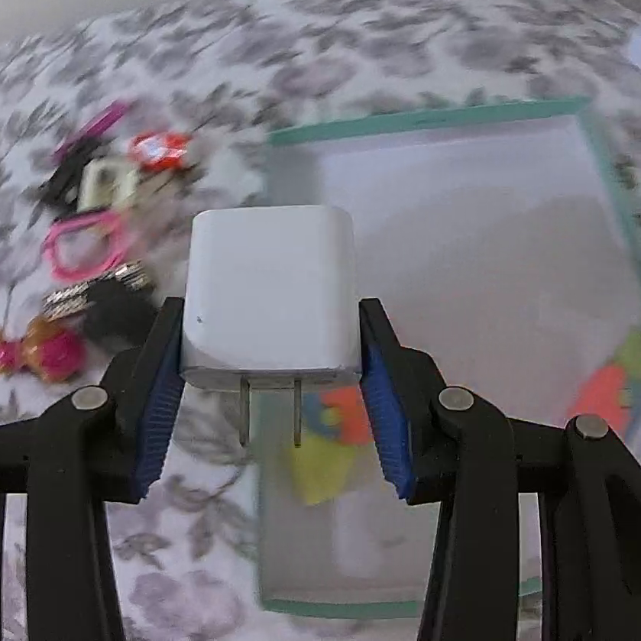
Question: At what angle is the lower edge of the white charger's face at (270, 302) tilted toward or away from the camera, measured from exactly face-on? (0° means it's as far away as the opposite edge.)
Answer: toward the camera by 11 deg

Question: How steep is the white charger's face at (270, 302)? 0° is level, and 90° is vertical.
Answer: 15 deg

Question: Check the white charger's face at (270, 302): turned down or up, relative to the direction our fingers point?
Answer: up

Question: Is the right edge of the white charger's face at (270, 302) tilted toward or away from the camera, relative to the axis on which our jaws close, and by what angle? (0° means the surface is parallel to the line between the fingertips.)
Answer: toward the camera by 2 deg

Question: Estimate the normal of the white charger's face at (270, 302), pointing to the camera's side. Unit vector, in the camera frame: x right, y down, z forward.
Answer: [0.07, -0.14, -0.99]

